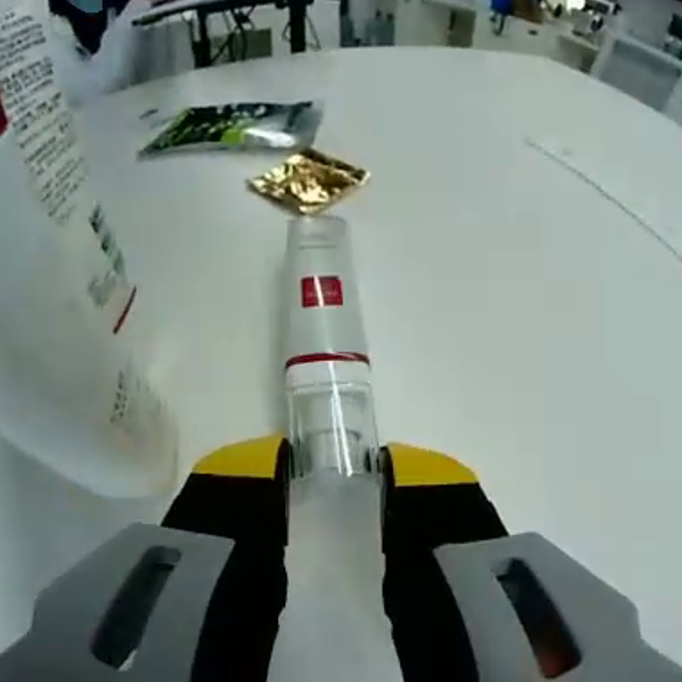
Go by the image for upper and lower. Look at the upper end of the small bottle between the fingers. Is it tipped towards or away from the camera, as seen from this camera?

away

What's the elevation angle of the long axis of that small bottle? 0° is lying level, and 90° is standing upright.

2°

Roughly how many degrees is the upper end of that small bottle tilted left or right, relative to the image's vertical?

left by 4°

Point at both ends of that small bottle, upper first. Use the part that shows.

(x=316, y=216) and (x=335, y=478)

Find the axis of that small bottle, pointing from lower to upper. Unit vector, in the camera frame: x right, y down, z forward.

[-0.09, -0.80, 0.59]

